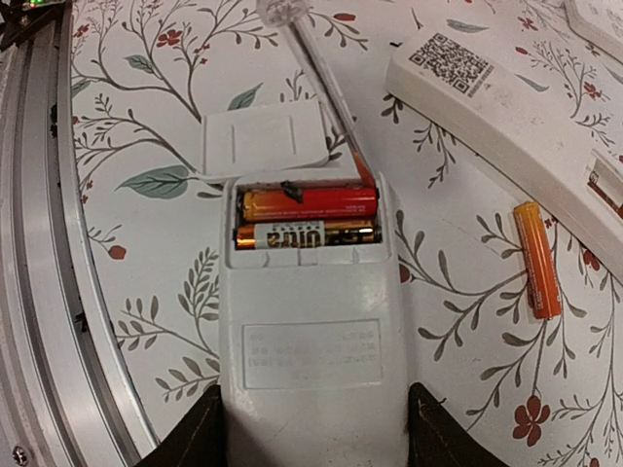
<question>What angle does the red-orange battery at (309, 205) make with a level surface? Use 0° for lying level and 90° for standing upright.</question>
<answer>1 degree</answer>
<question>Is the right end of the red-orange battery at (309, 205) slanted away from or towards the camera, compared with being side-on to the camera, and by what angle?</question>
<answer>towards by 3 degrees</answer>
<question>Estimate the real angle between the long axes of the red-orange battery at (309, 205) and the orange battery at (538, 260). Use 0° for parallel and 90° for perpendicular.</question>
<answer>87 degrees</answer>
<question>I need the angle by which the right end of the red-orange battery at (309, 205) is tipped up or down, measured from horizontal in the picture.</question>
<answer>up by 3 degrees</answer>
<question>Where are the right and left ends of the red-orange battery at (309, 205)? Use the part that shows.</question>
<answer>(377, 202) and (240, 209)</answer>
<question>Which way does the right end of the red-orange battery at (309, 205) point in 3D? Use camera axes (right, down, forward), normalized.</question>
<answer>x=1.00, y=-0.05, z=-0.04</answer>
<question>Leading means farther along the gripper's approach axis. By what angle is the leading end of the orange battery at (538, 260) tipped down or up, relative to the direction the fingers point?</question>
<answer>up by 46 degrees</answer>
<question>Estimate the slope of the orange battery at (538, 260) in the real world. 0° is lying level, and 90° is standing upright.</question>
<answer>1 degree</answer>
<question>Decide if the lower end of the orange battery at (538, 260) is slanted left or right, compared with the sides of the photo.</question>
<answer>right</answer>
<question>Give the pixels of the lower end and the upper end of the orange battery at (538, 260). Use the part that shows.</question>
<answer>(549, 318) and (523, 203)</answer>
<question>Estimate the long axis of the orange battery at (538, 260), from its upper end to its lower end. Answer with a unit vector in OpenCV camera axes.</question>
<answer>x=0.09, y=0.94, z=-0.31</answer>
